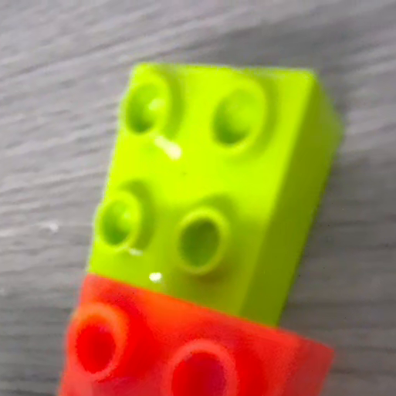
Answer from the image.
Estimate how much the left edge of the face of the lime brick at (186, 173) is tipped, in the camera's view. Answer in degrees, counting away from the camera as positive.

19

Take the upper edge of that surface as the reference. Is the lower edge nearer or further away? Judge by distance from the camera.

Nearer.

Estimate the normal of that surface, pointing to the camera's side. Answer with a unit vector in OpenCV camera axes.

x=-0.28, y=-0.28, z=-0.92

